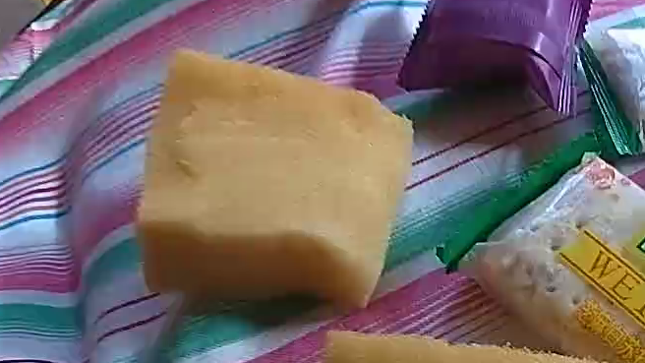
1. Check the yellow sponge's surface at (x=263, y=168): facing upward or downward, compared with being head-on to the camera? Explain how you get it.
Normal (right, down, forward): x=0.19, y=-0.52, z=-0.84
Result: Up.
